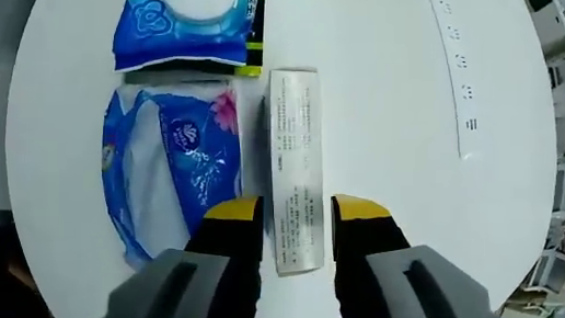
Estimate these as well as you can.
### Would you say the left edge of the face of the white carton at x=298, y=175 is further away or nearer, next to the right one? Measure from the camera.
Nearer.

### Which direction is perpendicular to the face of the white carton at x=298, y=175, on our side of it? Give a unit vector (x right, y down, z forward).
x=0.21, y=0.05, z=-0.98

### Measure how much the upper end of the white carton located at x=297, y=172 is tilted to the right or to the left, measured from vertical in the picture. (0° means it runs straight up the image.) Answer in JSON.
{"direction": "left", "degrees": 1}

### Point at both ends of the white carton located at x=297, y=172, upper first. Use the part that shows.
x=295, y=69 and x=299, y=273

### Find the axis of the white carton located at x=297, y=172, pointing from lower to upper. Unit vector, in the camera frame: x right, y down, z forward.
x=-0.01, y=-1.00, z=-0.06

